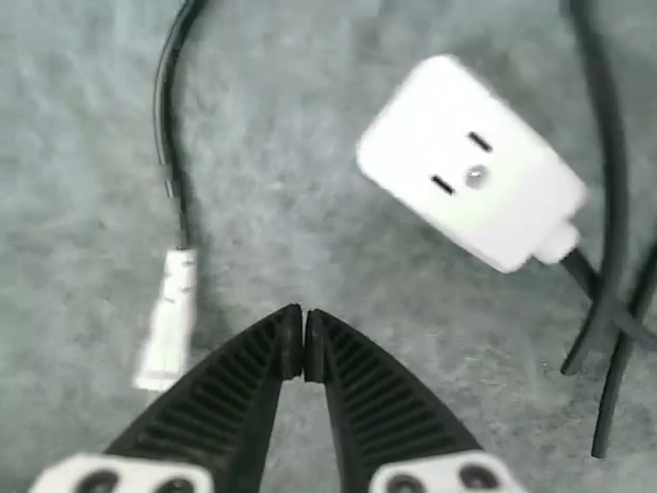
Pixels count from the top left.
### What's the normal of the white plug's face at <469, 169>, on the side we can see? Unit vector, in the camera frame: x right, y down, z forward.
[0.00, 0.36, -0.93]

